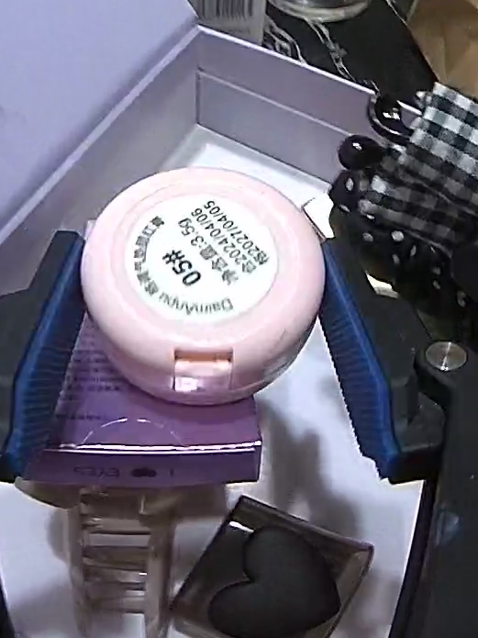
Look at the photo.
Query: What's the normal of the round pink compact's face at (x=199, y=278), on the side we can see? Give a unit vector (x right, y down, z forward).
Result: x=0.08, y=-0.35, z=-0.93
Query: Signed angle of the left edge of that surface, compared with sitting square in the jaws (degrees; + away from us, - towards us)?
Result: 0
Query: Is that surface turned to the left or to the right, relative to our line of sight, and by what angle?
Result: to the right by 1 deg
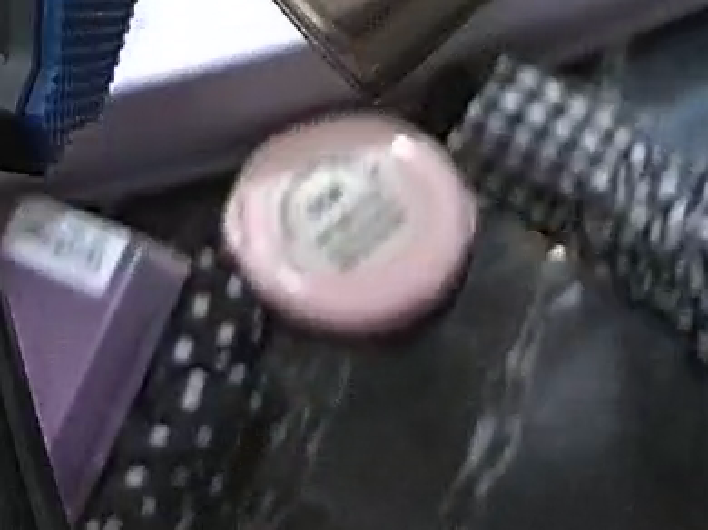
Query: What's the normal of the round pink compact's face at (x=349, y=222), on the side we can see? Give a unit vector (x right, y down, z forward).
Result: x=-0.11, y=-0.11, z=-0.99
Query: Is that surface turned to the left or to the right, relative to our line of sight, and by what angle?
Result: to the left by 6 deg
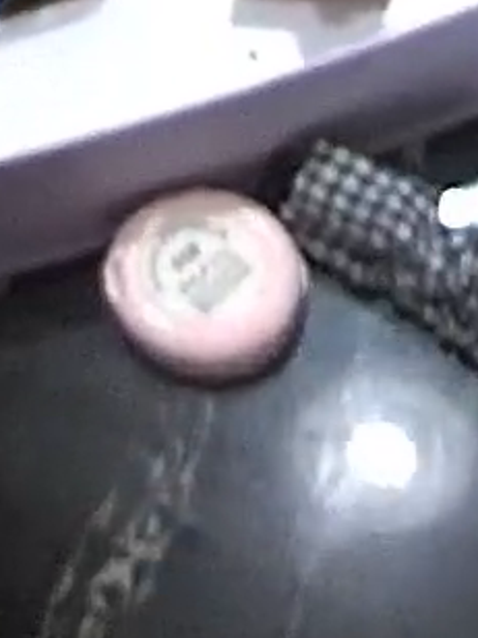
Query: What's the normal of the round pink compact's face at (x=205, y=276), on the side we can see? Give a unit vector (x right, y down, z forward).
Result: x=-0.07, y=-0.27, z=-0.96
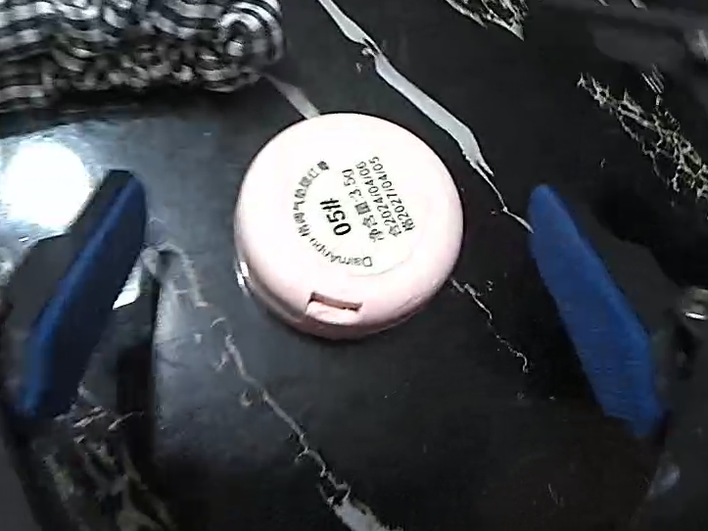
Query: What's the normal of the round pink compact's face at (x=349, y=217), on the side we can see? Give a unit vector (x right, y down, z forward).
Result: x=0.17, y=-0.25, z=-0.95
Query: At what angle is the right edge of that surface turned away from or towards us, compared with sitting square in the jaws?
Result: away from us by 7 deg
